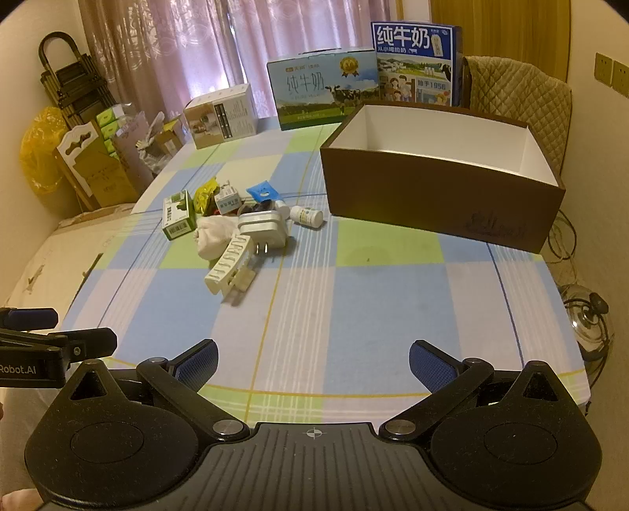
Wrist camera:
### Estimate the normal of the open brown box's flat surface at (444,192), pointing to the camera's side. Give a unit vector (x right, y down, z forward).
x=-0.37, y=0.70, z=-0.61

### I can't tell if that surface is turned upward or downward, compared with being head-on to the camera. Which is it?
Down.

